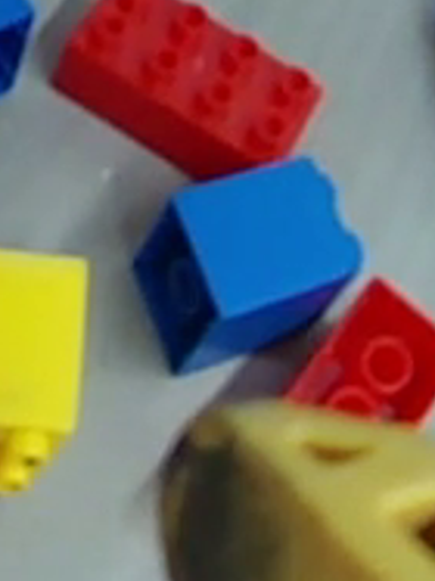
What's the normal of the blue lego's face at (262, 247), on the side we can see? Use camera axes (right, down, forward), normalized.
[0.33, -0.42, -0.84]

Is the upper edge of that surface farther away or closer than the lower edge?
Farther away

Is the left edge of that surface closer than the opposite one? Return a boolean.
True

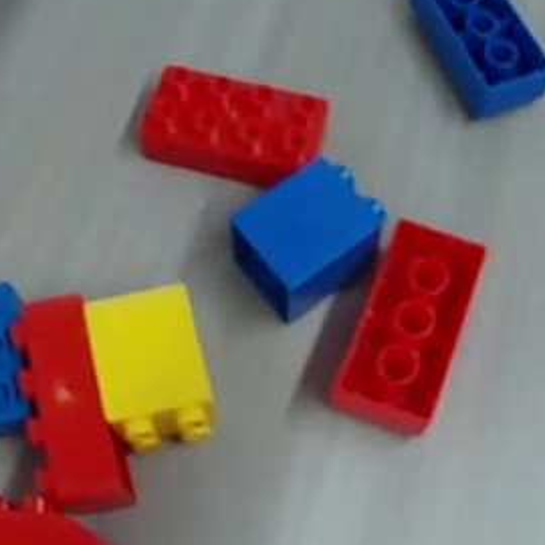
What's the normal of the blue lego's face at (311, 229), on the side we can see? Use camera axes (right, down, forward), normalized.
[0.00, -0.38, -0.92]

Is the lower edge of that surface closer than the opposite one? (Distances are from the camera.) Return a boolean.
True

